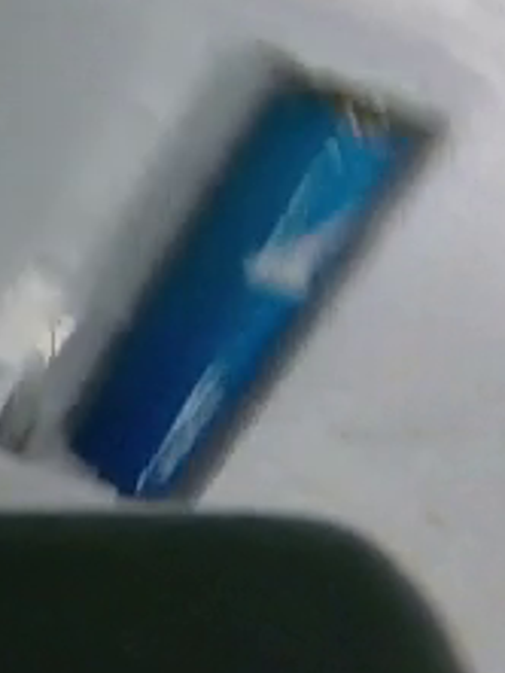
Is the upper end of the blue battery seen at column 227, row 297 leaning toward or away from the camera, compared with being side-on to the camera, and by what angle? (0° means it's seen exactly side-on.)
8 degrees toward
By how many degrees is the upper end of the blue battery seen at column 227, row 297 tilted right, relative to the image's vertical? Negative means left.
32
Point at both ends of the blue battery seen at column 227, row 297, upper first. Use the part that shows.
column 349, row 98 and column 111, row 485
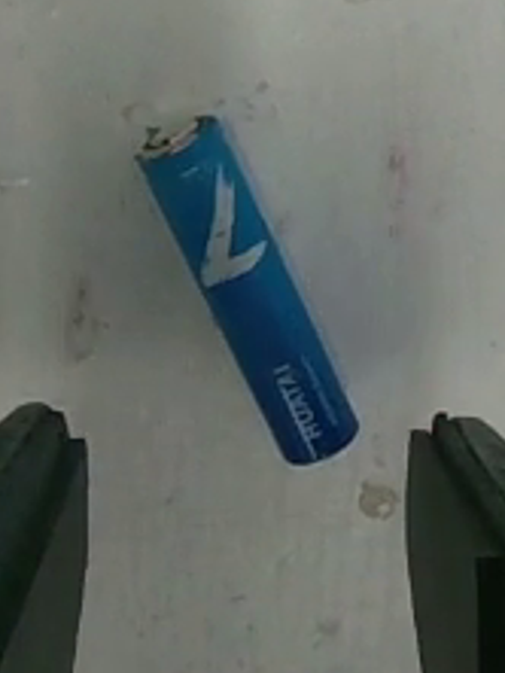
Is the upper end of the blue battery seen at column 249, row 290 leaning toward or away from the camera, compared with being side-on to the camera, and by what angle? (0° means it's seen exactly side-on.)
20 degrees toward
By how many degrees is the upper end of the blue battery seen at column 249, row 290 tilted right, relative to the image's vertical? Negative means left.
-26
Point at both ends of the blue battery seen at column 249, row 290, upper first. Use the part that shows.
column 167, row 124 and column 330, row 456
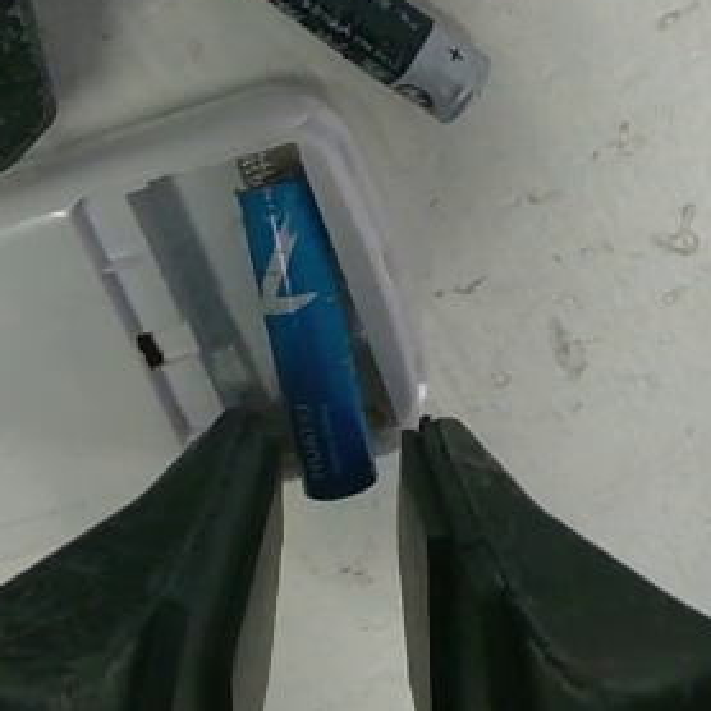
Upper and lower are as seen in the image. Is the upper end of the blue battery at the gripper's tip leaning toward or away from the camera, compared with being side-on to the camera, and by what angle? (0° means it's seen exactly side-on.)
13 degrees toward
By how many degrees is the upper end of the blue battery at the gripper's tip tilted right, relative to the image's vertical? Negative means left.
-14
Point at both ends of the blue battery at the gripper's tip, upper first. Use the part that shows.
column 264, row 156 and column 347, row 496
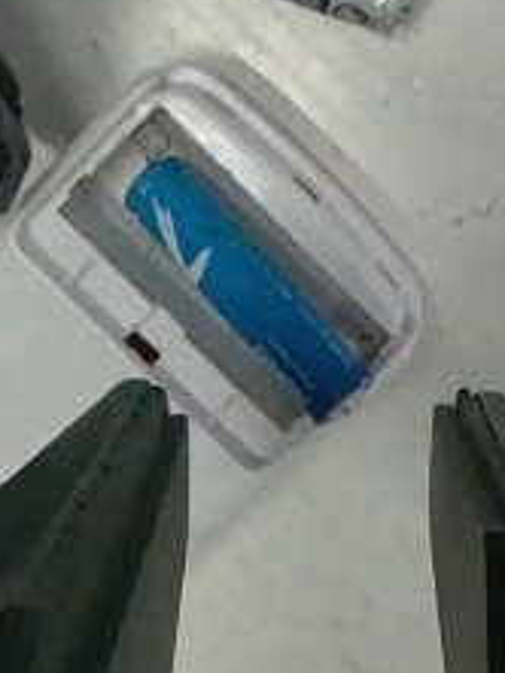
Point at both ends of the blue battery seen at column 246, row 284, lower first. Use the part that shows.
column 349, row 399 and column 143, row 170
